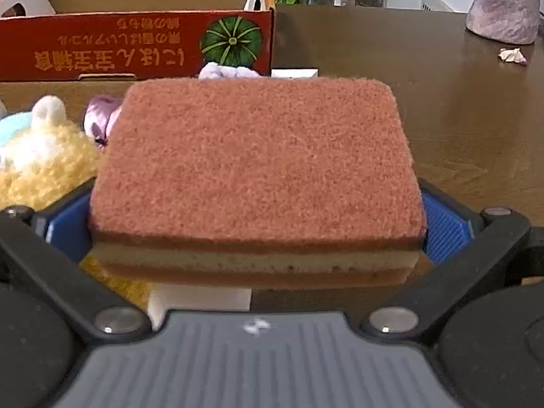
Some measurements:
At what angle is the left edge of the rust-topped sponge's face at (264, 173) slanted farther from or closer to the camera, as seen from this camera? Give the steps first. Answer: Normal (right, down, forward): [0.06, -0.57, -0.82]
Result: 3 degrees closer to the camera
